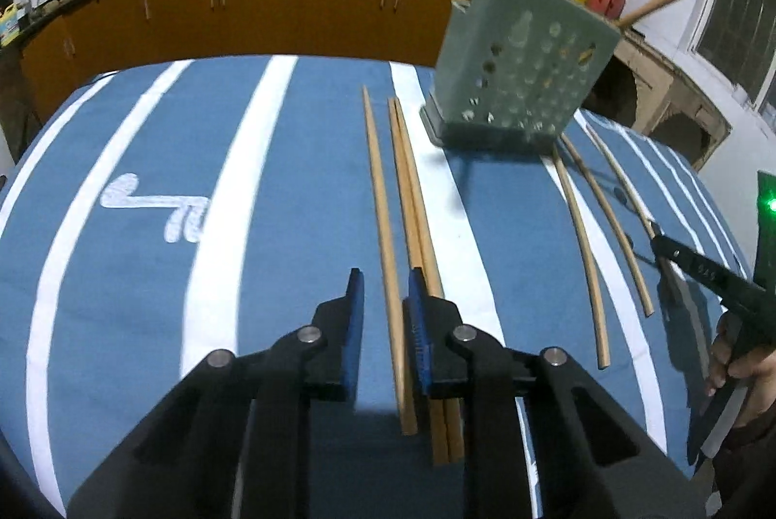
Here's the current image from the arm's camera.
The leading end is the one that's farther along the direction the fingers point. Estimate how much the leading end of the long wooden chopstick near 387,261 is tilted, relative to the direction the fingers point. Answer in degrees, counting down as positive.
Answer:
-36
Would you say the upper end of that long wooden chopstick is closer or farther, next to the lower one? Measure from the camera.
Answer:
Farther.
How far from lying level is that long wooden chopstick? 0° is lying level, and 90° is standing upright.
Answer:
0 deg.
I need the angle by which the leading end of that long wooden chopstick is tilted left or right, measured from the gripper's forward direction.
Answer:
Left by 7 deg.
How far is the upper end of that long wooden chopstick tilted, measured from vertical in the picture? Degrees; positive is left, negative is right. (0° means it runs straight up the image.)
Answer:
7
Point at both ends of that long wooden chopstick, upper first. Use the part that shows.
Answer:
366,85 and 409,434
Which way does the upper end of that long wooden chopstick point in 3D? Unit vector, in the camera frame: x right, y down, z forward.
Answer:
x=-0.11, y=-0.88, z=0.47
